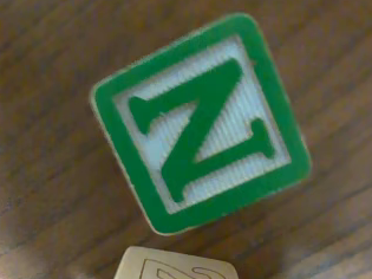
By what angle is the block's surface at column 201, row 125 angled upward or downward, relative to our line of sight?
Downward by 2°
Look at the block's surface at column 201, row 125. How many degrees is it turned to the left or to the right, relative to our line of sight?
To the right by 3°
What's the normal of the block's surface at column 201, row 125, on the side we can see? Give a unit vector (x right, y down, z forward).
[0.01, 0.07, -1.00]
